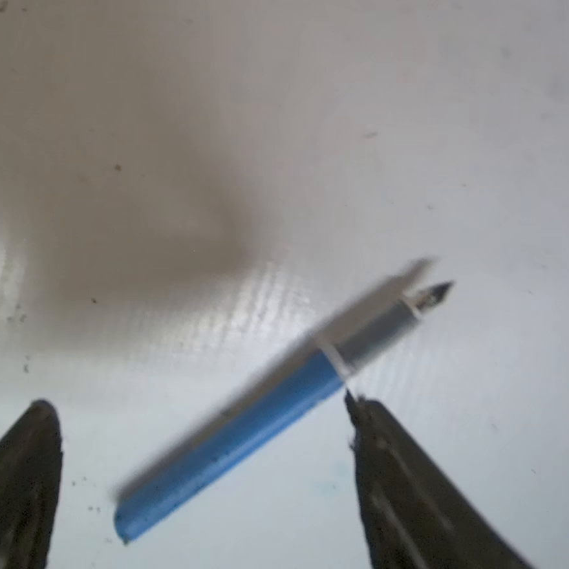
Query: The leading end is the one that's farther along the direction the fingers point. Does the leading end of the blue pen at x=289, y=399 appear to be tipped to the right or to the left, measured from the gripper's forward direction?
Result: right
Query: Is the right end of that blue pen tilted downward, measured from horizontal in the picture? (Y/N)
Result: N
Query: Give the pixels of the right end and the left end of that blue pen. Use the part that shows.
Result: x=451, y=283 and x=114, y=525
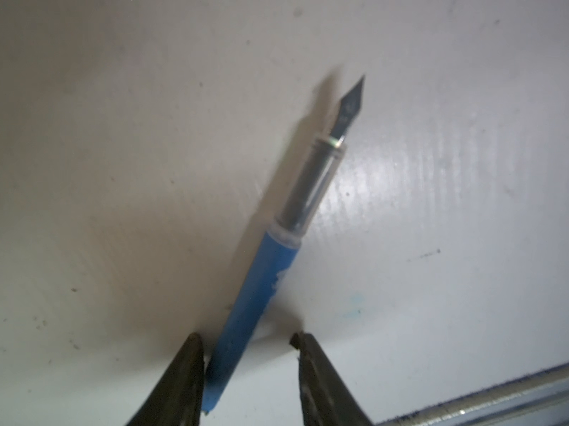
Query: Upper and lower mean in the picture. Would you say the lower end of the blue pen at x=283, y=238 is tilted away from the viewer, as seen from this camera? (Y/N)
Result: Y
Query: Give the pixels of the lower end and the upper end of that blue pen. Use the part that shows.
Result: x=198, y=407 and x=365, y=76
